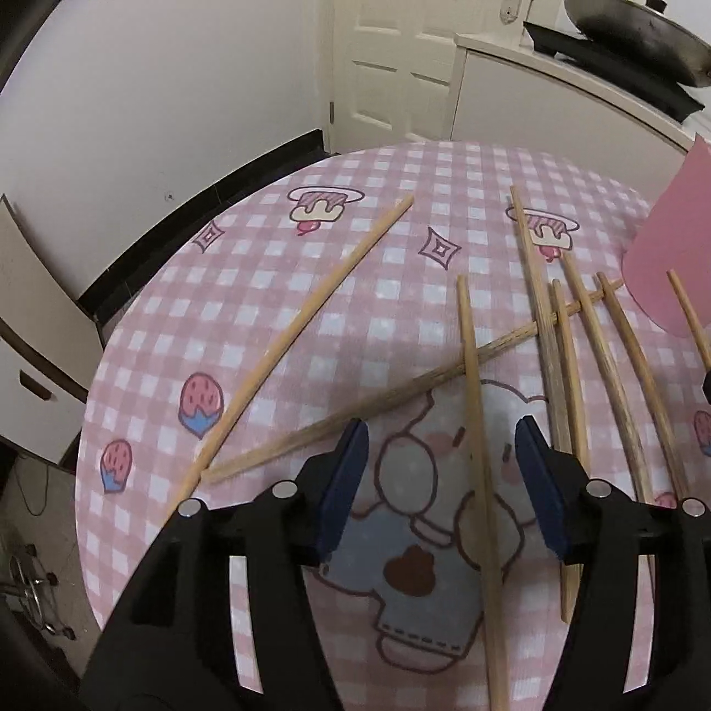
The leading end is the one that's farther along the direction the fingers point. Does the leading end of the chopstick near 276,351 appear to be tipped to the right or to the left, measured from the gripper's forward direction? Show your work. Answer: Ends: upper 413,196; lower 168,522
Axis, lower to upper (right, down, forward): (0.54, -0.77, 0.34)
Fingers: (0.23, -0.31, 0.92)
Result: to the right
